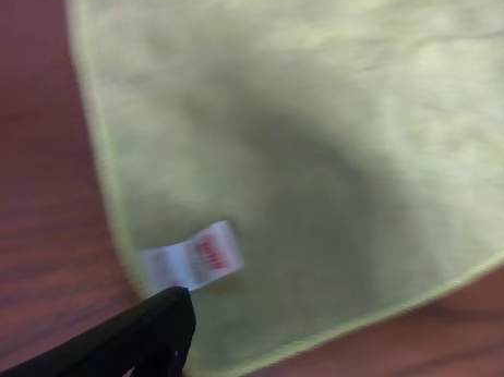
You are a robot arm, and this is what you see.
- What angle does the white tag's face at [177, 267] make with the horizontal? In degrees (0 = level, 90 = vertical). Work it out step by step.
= Normal (right, down, forward): [0.00, -0.28, -0.96]
Up: [0.05, -0.29, -0.95]
Result: 3 deg
